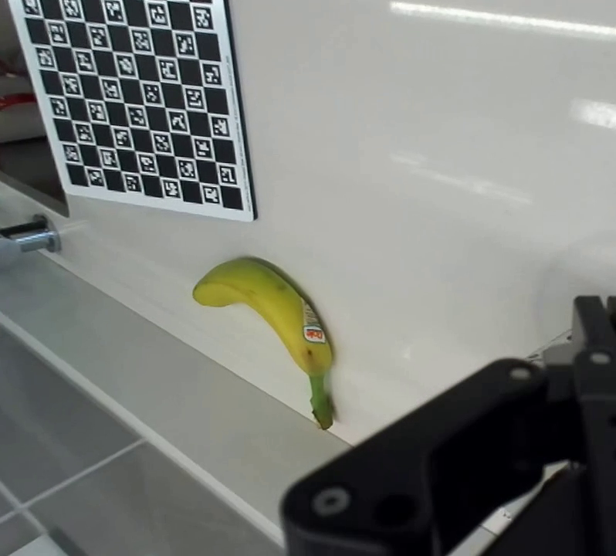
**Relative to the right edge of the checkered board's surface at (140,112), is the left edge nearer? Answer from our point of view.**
no

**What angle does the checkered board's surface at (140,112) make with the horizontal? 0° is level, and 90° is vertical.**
17°

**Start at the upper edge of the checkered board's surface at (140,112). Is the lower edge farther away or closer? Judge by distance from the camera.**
farther away

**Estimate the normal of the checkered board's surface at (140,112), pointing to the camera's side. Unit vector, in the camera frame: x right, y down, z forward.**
[-0.54, 0.38, -0.75]

